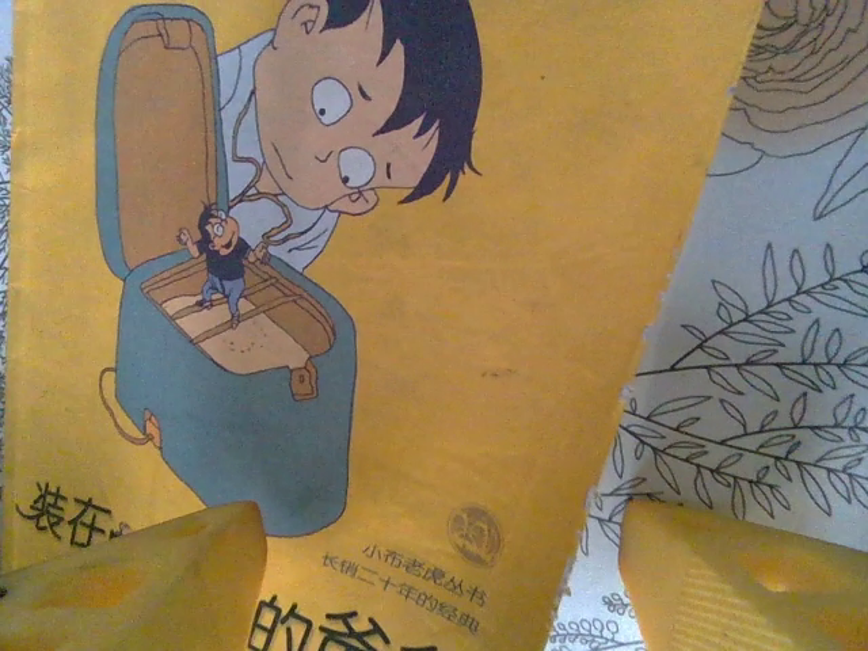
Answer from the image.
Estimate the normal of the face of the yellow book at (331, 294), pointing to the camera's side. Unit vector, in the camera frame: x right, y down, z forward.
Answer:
x=-0.40, y=0.11, z=-0.91
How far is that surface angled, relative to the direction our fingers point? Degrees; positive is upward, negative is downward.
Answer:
18
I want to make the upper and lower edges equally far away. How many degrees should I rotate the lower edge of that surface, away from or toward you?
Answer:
turn it 5° toward me
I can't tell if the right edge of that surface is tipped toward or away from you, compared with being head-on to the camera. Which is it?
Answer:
toward me
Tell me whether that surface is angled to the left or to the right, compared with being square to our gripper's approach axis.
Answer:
to the left
